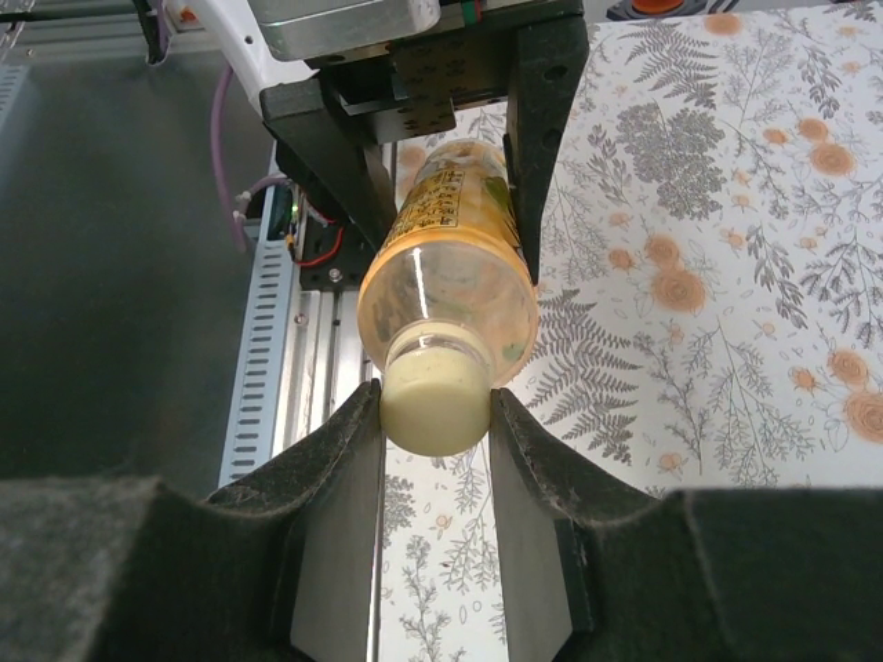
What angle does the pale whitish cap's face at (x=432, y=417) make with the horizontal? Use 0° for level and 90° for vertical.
55°
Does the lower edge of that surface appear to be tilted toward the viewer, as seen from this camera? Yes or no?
No
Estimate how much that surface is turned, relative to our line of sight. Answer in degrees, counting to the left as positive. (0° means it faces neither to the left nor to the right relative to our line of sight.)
-1
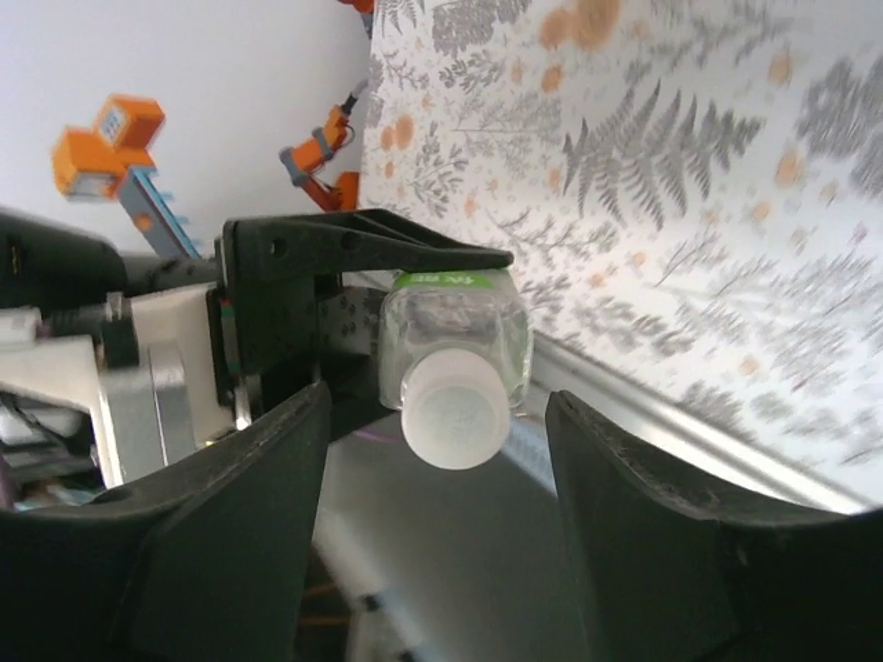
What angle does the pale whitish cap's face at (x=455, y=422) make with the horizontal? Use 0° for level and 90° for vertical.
51°
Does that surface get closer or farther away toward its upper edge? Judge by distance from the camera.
Closer
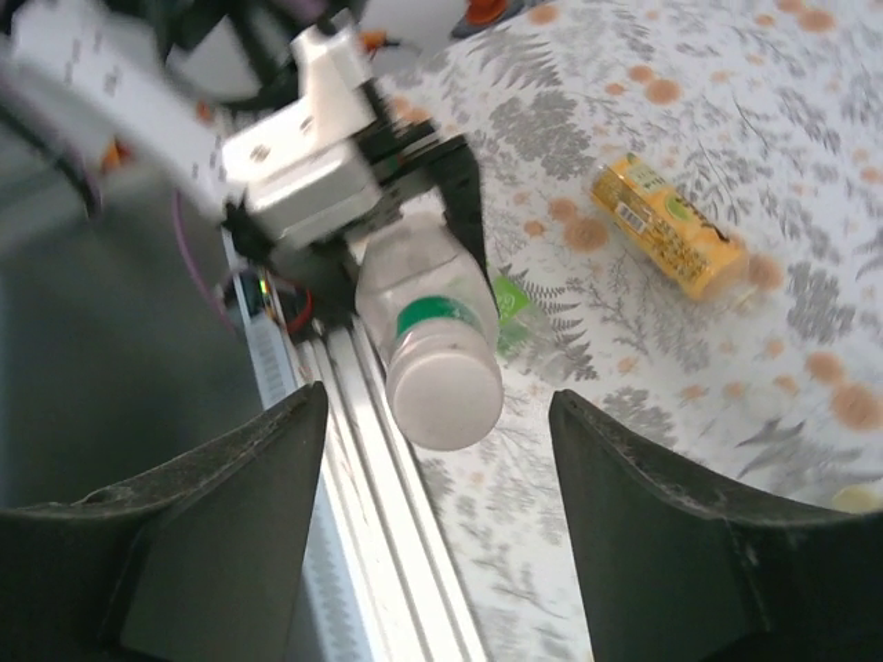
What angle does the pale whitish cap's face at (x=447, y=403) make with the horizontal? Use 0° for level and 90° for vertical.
44°
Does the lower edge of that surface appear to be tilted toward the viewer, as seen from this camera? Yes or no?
No
